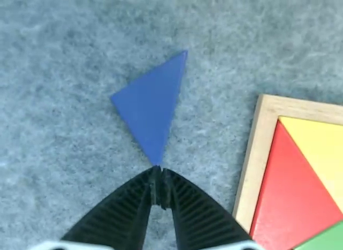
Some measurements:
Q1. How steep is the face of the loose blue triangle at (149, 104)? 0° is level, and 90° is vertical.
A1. 4°.

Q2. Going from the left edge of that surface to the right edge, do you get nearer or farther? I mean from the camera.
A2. Nearer.

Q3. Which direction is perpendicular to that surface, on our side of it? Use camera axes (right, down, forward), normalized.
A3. x=-0.13, y=0.18, z=-0.98

